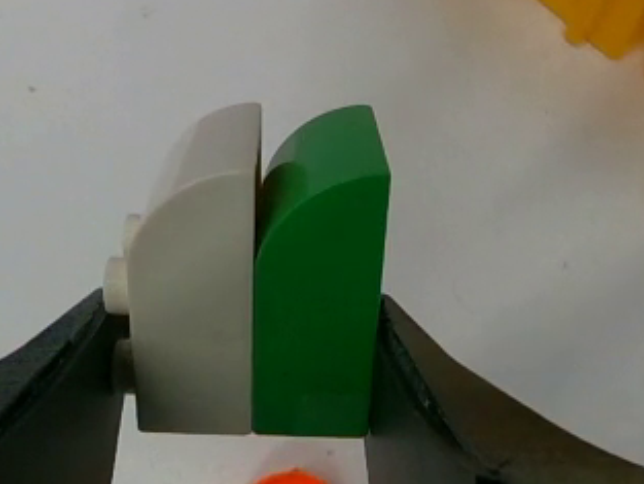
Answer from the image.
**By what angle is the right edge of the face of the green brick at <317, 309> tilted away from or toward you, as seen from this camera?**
3° away

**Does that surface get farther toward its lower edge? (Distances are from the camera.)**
yes

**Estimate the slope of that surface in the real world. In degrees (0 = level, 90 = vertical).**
47°

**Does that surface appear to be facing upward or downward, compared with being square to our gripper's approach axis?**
up

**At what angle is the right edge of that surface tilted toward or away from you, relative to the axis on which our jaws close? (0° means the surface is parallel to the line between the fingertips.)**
0°

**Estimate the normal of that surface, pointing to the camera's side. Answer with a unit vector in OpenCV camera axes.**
x=0.05, y=0.44, z=-0.90

